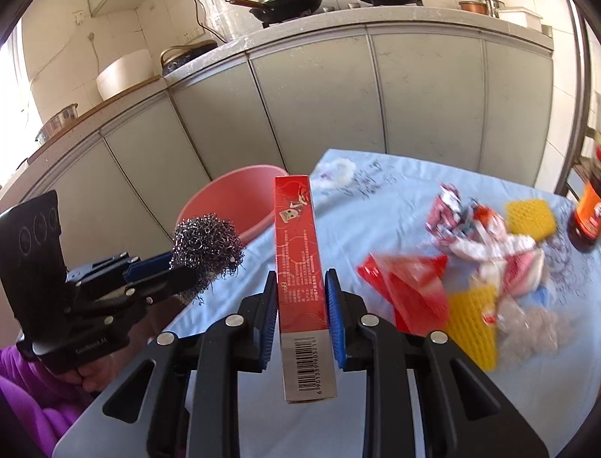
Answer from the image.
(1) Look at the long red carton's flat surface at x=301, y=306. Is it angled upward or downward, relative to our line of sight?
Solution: upward
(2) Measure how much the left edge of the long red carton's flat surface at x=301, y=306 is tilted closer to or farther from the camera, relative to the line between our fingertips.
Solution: 1 degree closer to the camera
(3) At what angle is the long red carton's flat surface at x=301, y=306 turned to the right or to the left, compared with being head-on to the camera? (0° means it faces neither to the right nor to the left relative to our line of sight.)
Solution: 1 degree to the right
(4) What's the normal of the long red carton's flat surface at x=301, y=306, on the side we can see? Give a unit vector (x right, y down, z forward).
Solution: [0.01, -0.57, -0.82]
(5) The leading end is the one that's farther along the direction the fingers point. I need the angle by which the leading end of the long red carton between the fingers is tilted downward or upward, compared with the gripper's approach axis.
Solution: 38 degrees upward
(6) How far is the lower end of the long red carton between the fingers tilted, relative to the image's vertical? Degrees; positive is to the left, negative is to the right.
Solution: -6
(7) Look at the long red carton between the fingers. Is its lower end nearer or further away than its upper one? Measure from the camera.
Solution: nearer
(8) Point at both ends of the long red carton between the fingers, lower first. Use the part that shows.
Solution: x=313, y=400 and x=288, y=175
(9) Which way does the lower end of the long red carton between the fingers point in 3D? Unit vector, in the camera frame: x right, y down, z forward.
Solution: [0.10, 0.82, -0.56]
